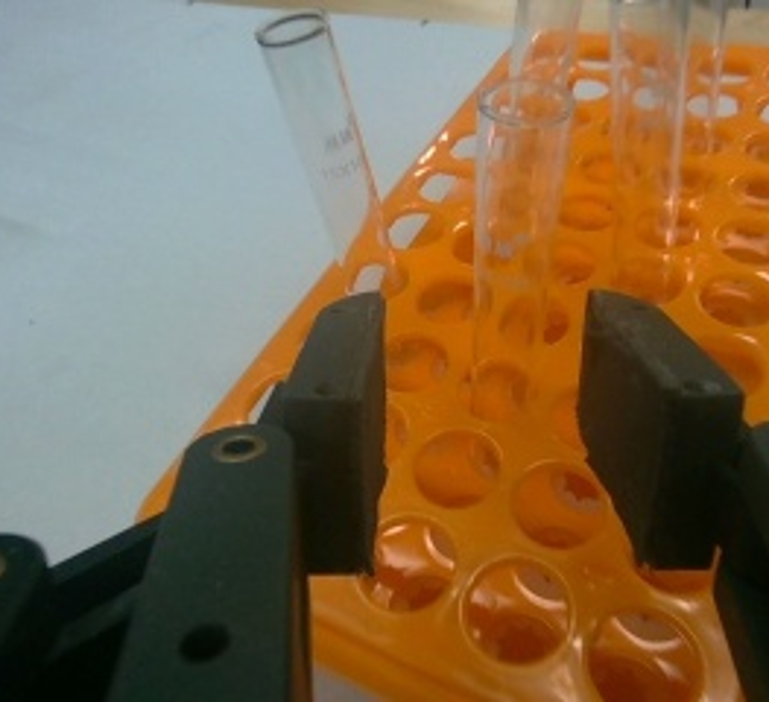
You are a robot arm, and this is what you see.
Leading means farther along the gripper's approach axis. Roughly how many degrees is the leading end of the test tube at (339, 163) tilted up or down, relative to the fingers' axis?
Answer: 52 deg down.
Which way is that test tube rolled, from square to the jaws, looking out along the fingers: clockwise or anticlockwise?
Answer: Anticlockwise.
